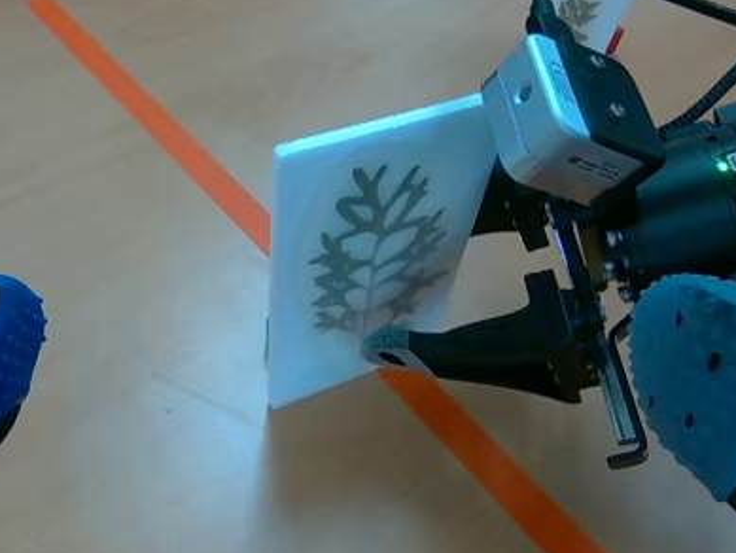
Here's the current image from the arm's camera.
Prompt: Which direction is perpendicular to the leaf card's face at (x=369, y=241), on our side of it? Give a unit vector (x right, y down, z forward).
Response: [0.41, 0.72, -0.56]

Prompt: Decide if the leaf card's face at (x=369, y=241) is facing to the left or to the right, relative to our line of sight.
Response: to the right

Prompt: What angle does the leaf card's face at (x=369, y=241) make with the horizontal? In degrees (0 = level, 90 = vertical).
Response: 88°

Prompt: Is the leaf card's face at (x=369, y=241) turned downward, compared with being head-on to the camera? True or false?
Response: true

